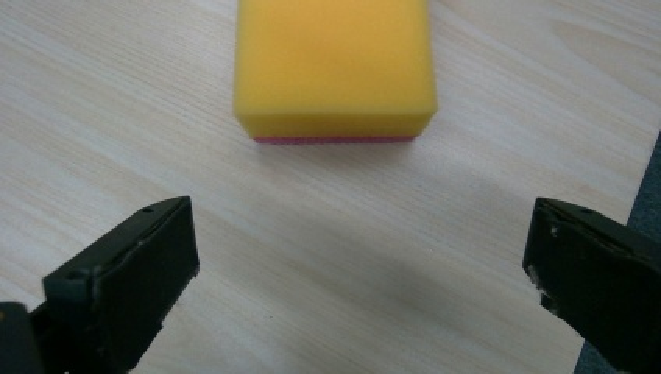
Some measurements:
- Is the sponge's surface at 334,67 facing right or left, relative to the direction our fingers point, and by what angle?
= Left by 1 degree.
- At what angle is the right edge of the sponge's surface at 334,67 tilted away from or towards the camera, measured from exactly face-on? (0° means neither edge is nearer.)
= 0 degrees.
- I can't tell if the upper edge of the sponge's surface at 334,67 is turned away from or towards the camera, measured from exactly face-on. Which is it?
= Away from the camera.
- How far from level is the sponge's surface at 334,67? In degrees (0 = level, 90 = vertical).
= 2 degrees.
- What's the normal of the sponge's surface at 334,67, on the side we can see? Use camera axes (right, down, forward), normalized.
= (-0.01, -0.16, -0.99)
